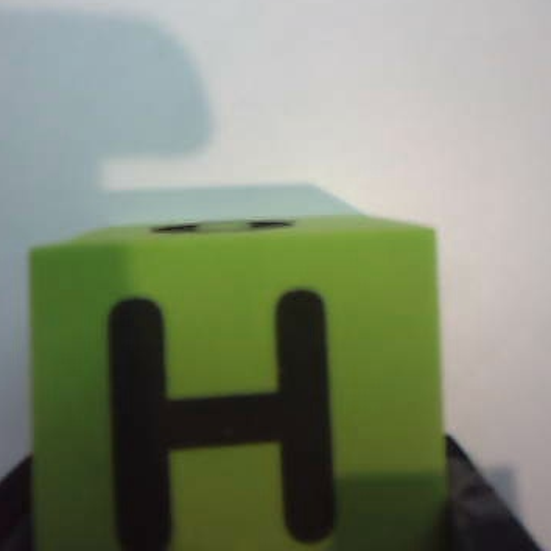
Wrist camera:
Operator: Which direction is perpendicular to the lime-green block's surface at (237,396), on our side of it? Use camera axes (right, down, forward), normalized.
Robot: x=0.05, y=0.12, z=-0.99
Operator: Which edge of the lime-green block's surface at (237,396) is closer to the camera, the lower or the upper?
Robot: the upper edge
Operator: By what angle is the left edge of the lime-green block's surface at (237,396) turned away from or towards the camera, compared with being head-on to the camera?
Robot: 0 deg
